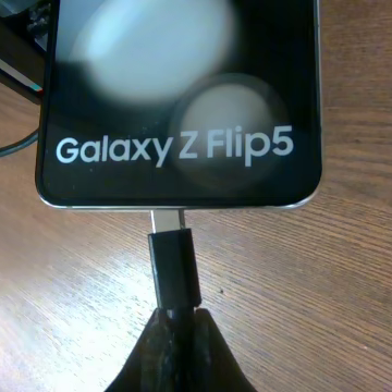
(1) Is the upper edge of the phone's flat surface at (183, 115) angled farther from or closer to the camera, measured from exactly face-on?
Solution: farther from the camera
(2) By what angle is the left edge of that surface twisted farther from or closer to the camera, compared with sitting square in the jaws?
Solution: 12 degrees farther from the camera
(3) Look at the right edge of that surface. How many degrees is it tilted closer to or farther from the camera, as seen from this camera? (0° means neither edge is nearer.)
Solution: 14 degrees closer to the camera
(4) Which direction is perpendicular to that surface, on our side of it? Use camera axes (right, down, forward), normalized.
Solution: x=-0.20, y=-0.13, z=-0.97
